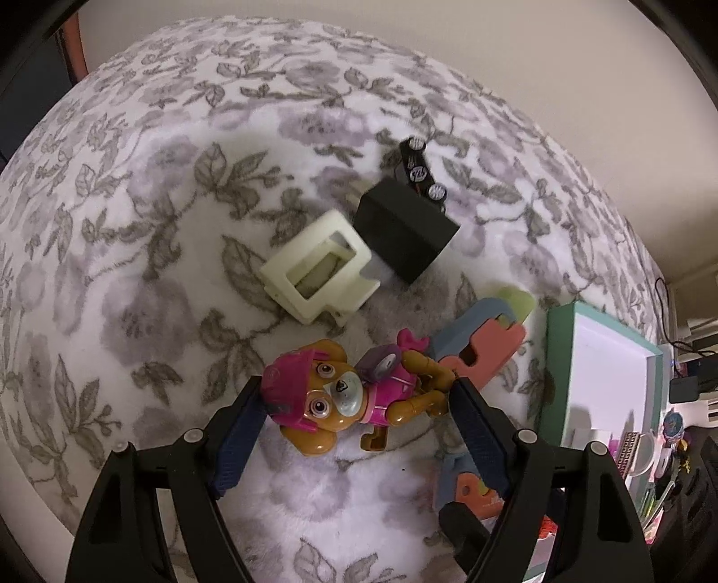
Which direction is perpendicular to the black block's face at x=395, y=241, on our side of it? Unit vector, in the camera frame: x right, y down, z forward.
[-0.65, 0.64, -0.42]
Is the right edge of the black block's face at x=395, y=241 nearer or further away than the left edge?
nearer
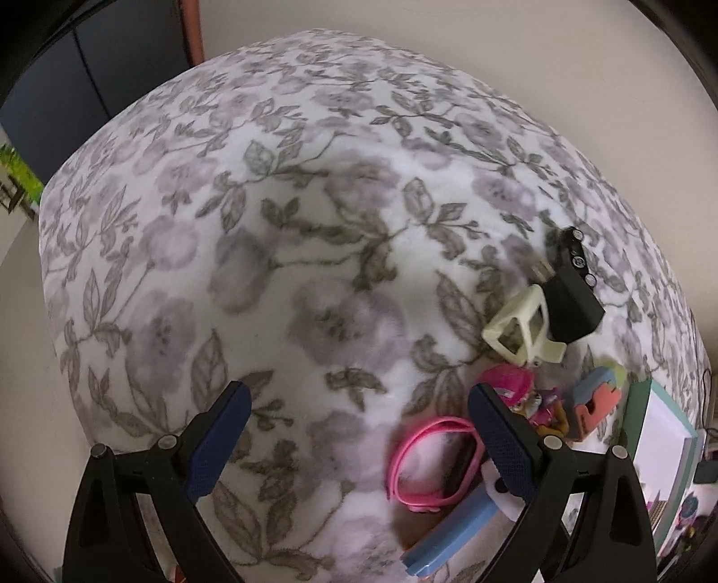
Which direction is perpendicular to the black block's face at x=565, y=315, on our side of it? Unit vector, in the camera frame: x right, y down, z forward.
[-0.85, 0.43, -0.31]
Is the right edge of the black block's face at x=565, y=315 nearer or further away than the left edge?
nearer
